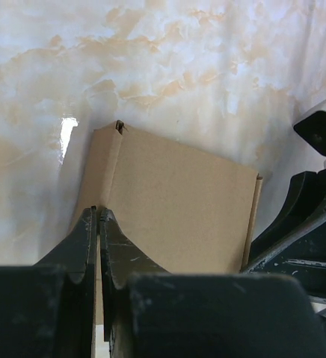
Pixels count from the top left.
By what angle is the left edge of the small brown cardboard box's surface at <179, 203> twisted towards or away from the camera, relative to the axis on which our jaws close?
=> Towards the camera by 31°.
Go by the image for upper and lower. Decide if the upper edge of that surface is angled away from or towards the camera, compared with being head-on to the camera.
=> Towards the camera.
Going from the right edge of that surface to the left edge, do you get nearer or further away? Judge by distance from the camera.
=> Nearer.
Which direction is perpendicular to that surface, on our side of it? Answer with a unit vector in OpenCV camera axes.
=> [0.67, 0.10, -0.74]
